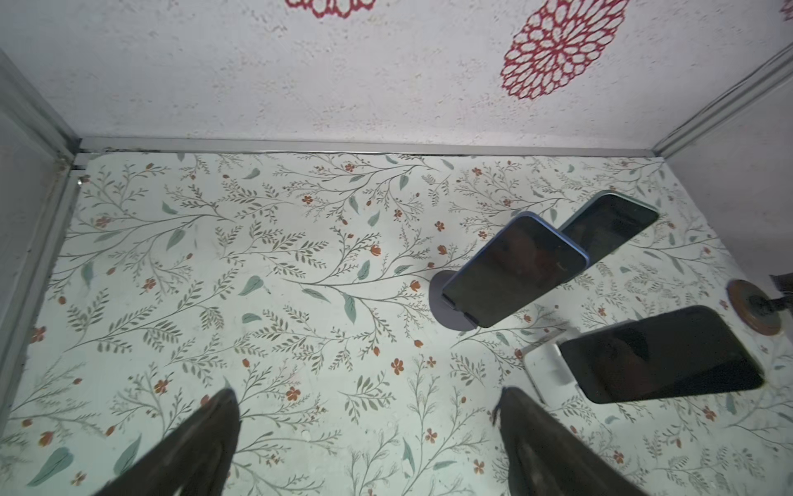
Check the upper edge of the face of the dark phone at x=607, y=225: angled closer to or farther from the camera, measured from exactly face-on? closer
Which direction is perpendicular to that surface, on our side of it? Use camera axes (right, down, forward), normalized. [-0.21, 0.72, -0.66]
